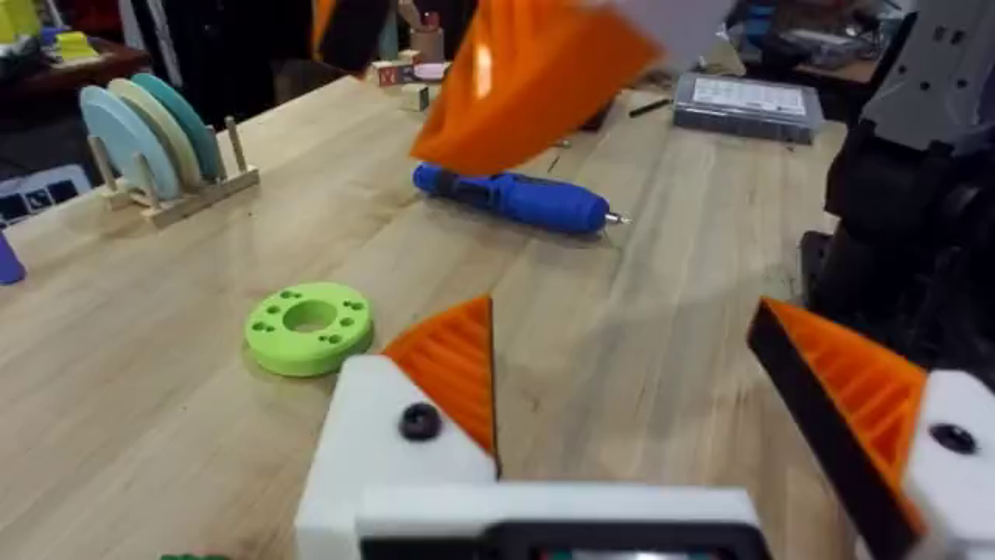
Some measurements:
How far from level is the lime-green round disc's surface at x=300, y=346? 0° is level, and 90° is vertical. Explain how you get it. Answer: Normal (right, down, forward): (0.03, -0.81, -0.58)
Up: (0.04, -0.81, -0.58)
Result: 1 degree
